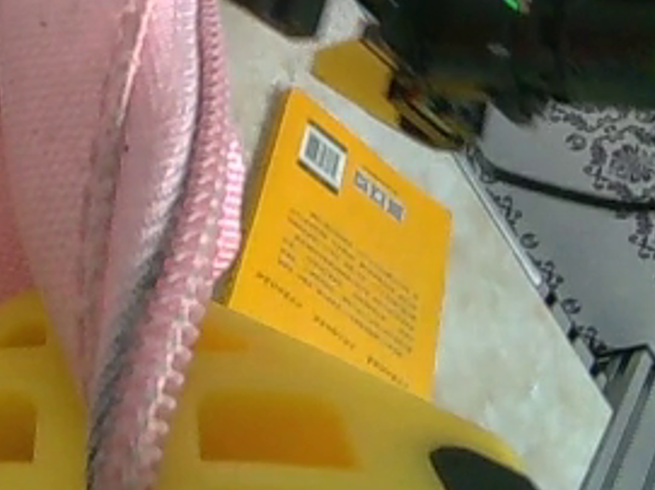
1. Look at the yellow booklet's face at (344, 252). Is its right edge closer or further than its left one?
further
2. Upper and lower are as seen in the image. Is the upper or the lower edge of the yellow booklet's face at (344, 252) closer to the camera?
the lower edge
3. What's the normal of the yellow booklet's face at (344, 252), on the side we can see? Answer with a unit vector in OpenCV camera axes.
x=0.71, y=-0.30, z=-0.64
